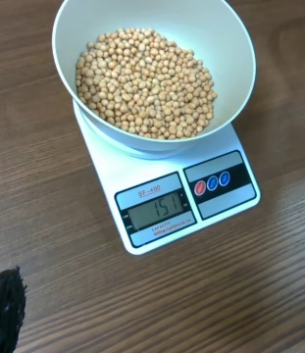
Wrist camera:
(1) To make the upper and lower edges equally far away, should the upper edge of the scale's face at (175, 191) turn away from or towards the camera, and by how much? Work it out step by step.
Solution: Normal (right, down, forward): x=0.18, y=-0.16, z=-0.97
Result: Turn it 7 degrees towards the camera.
